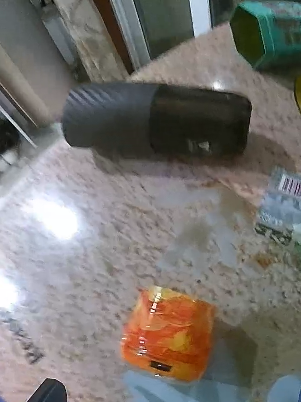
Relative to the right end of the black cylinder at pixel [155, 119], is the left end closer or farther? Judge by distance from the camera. Farther
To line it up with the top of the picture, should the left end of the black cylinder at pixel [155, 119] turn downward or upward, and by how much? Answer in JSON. {"turn": "down", "degrees": 5}
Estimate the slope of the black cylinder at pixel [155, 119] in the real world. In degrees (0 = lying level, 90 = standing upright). 6°
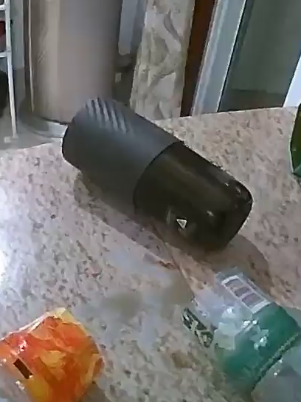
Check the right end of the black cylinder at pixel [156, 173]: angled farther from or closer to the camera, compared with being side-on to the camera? Closer
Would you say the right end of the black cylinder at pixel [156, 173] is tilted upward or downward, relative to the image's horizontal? Down
